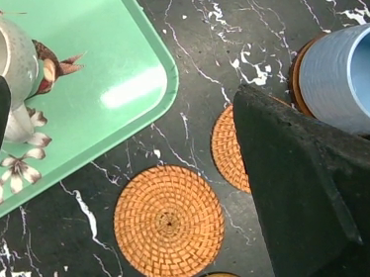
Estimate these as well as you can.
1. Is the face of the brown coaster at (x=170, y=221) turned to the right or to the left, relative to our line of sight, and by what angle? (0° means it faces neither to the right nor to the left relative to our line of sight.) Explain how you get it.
Normal (right, down, forward): [0.10, 0.05, -0.99]
Result: 4° to the right
